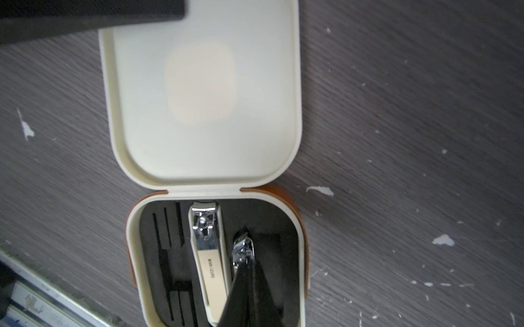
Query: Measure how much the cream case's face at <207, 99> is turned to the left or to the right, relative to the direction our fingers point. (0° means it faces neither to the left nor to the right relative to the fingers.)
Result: Left by 7°.
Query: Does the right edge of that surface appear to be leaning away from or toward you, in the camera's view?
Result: Toward.
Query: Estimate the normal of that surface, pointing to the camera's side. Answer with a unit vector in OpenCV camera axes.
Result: (-0.09, 0.20, -0.98)
